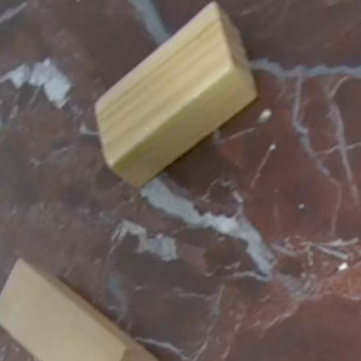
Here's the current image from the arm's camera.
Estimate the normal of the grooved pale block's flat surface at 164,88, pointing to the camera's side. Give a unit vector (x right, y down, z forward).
[-0.66, -0.47, -0.59]
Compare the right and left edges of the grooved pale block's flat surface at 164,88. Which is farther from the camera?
The left edge
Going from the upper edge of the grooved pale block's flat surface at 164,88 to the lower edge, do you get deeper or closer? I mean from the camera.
Closer
